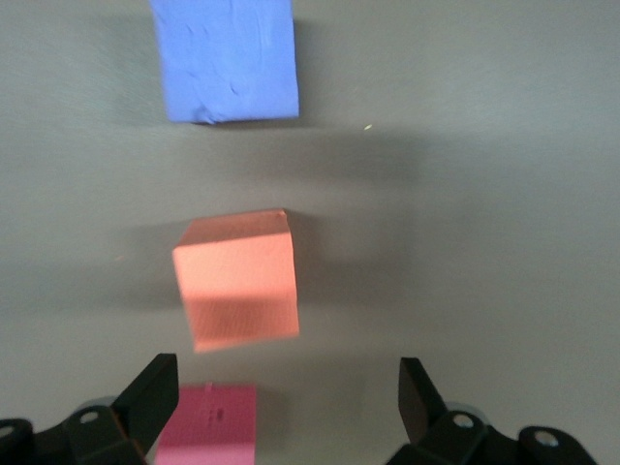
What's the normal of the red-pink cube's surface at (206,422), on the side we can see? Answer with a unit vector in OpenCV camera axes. (0.08, -0.95, -0.30)
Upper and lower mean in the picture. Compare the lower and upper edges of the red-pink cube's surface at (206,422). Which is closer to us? the lower edge
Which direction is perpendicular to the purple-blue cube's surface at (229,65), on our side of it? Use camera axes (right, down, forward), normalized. (0.13, 0.23, -0.96)
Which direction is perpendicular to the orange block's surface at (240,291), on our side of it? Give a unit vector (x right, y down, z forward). (0.15, 0.25, -0.96)
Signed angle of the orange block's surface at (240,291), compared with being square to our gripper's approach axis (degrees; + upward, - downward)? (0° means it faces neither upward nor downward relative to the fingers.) -10
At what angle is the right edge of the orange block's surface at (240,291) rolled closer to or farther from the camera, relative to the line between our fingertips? 9 degrees farther from the camera
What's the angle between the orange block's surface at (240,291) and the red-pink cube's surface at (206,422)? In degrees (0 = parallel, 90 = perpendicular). 87 degrees
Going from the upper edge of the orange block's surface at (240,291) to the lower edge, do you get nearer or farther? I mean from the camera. farther
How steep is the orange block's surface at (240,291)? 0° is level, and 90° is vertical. 2 degrees
